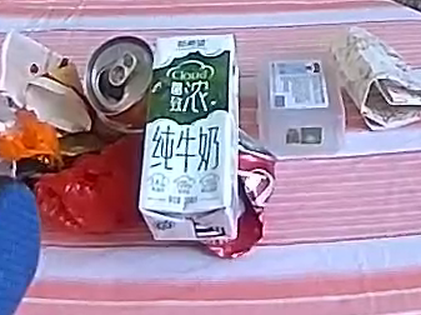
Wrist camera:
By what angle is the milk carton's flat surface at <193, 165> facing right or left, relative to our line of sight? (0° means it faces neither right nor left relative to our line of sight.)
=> 3° right
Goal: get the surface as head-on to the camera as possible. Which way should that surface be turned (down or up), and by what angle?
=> turn it 33° down
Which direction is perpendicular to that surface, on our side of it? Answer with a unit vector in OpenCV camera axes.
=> (0.06, -0.55, -0.83)
